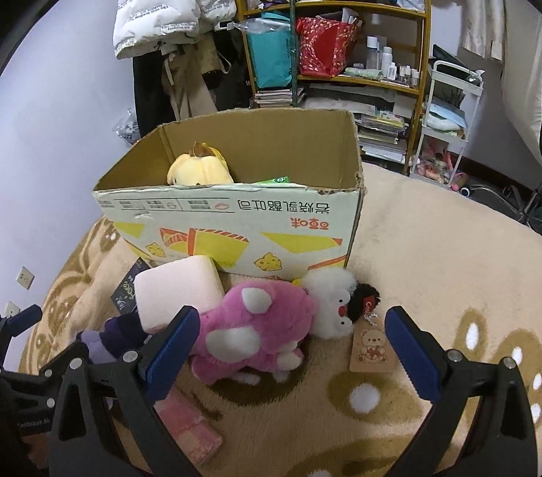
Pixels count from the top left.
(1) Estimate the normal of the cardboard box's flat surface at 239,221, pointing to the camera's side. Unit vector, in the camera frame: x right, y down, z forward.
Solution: x=-0.20, y=0.79, z=-0.58
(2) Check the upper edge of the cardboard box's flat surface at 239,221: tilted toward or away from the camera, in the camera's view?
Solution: Toward the camera
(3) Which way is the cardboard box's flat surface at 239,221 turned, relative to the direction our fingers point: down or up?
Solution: Down
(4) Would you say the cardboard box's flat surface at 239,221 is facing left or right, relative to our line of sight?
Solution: Left
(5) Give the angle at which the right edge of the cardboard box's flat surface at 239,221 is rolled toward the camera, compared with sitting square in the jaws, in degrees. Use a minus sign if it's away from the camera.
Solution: 8
